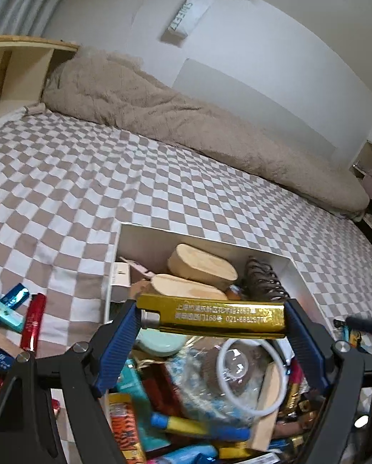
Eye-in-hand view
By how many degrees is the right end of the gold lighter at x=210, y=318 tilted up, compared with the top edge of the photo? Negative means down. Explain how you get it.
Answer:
Ends: right x=286, y=323; left x=135, y=308
Result: -6
